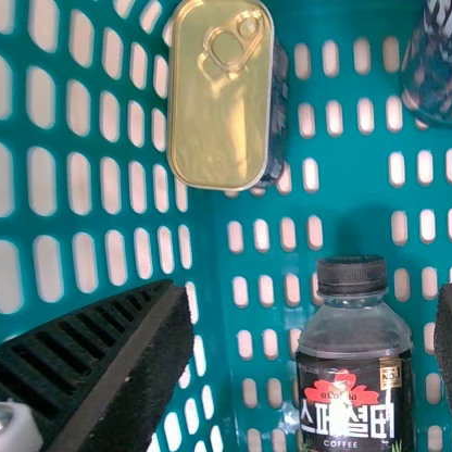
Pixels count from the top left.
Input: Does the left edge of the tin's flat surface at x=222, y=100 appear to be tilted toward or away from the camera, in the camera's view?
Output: away from the camera
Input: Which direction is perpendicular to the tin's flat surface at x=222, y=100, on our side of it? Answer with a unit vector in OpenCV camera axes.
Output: (-0.35, 0.05, -0.93)
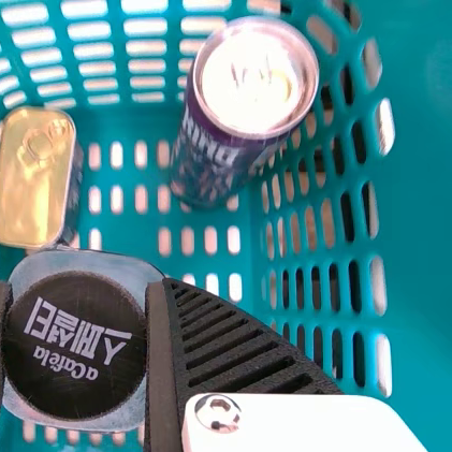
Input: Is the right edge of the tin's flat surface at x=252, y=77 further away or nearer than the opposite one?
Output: further away
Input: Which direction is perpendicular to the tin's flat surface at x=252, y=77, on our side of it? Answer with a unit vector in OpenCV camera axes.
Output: (0.17, -0.13, -0.98)
